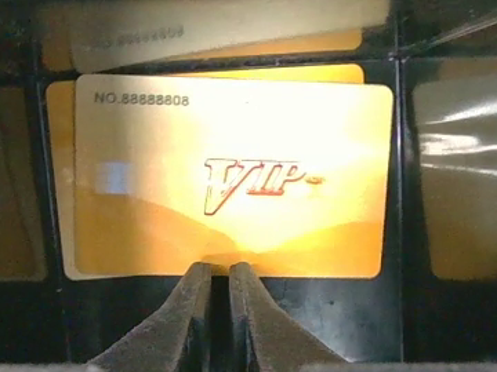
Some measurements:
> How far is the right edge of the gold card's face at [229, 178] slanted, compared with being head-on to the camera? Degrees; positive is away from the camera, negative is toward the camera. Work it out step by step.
Normal (right, down, forward): (0.08, 0.13, -0.99)
Result: 3
